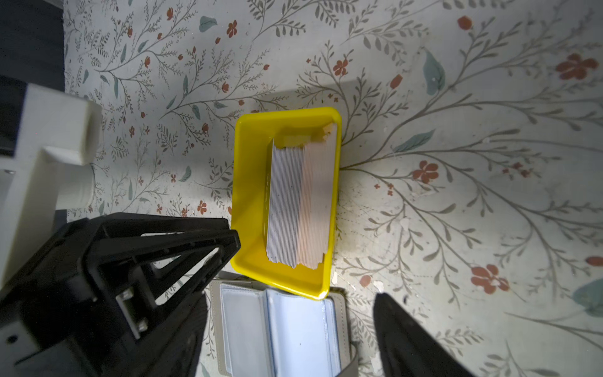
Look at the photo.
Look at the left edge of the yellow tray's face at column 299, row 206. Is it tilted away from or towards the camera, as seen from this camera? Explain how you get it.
Normal (right, down, forward): (-0.42, 0.03, -0.90)
Result: away

